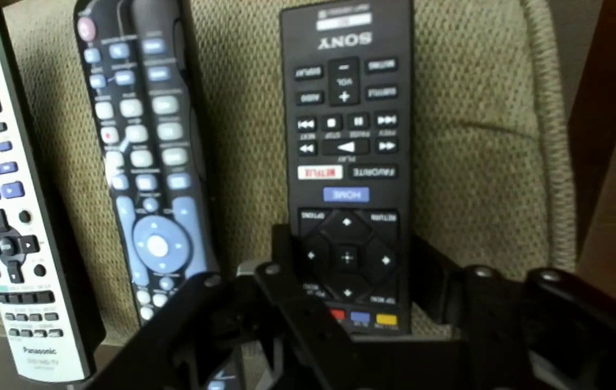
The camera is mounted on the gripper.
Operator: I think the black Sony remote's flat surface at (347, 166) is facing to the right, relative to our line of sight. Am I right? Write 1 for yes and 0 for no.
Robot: 0
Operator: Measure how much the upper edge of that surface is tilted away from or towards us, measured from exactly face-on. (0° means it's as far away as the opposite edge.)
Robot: towards us by 7 deg
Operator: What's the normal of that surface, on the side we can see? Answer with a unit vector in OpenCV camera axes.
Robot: x=-0.26, y=0.18, z=-0.95
